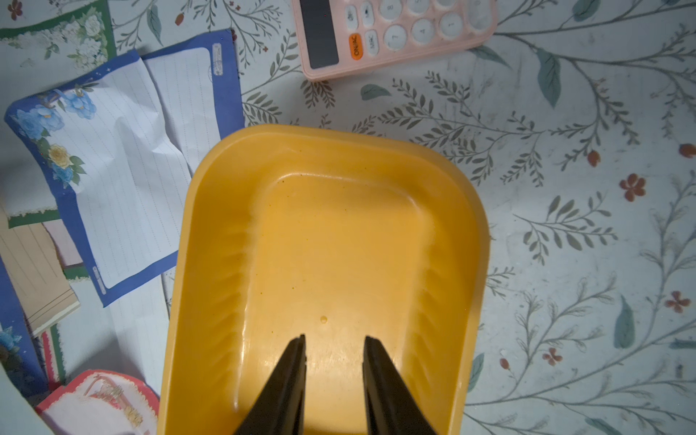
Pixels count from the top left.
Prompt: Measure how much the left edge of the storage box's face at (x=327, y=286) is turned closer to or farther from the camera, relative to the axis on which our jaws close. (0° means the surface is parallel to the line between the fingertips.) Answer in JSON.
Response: {"direction": "farther", "degrees": 6}

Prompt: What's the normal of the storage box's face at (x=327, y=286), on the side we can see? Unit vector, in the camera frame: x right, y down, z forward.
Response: x=-0.06, y=0.03, z=-1.00

